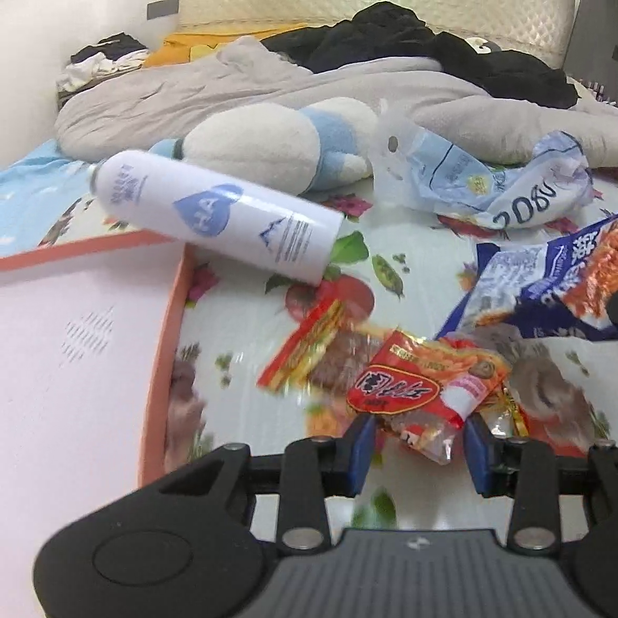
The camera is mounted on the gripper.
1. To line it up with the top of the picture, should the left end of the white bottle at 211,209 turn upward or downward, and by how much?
Turn it down by 20 degrees.
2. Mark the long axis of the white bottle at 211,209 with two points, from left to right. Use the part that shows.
94,170 and 331,254
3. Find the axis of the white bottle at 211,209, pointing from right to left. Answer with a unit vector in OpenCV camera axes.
(-0.94, -0.34, -0.02)
